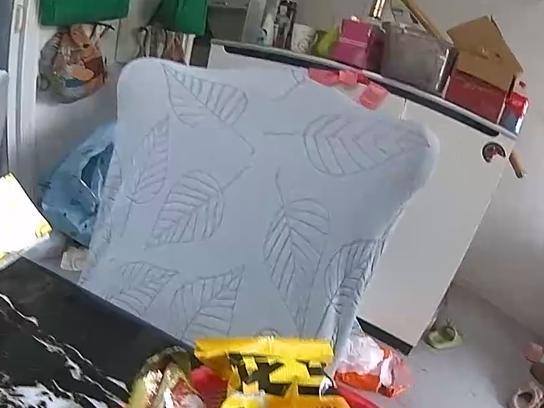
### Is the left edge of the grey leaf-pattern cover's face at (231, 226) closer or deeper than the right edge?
deeper

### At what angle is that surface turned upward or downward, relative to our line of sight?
up by 7 degrees

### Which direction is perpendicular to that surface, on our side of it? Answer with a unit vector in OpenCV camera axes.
x=-0.23, y=-0.17, z=-0.96

